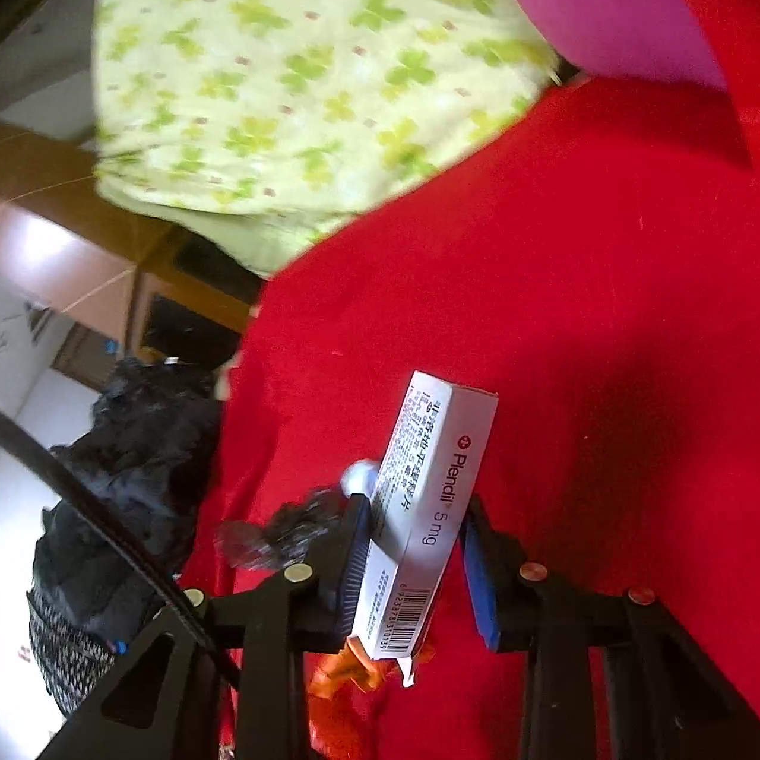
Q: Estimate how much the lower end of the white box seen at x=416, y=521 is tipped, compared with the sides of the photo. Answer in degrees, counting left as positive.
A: 14
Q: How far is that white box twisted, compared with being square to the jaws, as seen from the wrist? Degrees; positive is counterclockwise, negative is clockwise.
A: -13
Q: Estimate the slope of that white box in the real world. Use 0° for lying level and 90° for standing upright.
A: 11°.
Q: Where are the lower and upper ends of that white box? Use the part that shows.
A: x=380, y=660 and x=449, y=379
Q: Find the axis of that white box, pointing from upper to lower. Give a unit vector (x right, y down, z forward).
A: [-0.22, 0.98, -0.03]
